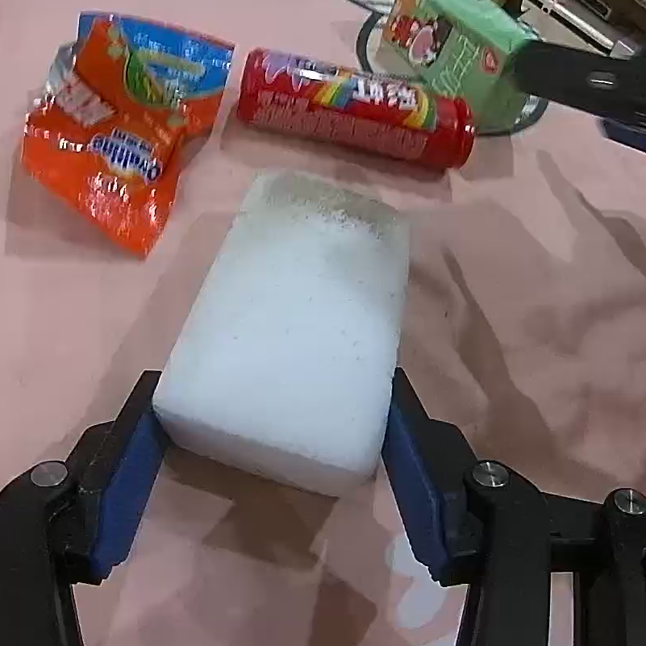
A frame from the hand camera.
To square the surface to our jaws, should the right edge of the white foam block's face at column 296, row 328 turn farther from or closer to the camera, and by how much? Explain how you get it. Normal (right, down, forward): (0.18, -0.51, -0.84)
Line between the fingertips: (0.99, 0.00, 0.12)
Result: Turn it closer to the camera by 4 degrees
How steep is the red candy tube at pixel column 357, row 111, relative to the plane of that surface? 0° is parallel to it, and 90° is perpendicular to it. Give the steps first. Ends: right column 473, row 143; left column 240, row 85
Axis, left to right (right, down, forward): (0.96, 0.16, 0.23)
Other normal: (0.18, -0.51, -0.84)
Result: 6 degrees
